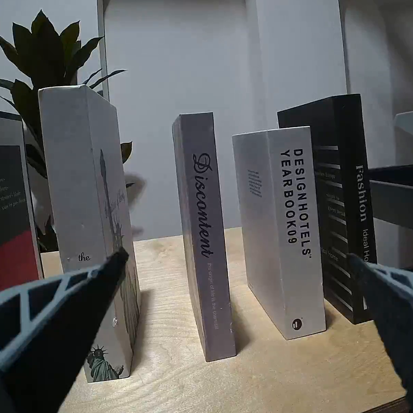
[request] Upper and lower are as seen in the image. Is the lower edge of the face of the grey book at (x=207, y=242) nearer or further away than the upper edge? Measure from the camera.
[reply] further away
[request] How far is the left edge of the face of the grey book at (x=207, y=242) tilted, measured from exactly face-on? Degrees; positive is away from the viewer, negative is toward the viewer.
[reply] -6
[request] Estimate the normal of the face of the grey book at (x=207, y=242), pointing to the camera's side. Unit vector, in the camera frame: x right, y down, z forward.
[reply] (0.10, 0.18, -0.98)
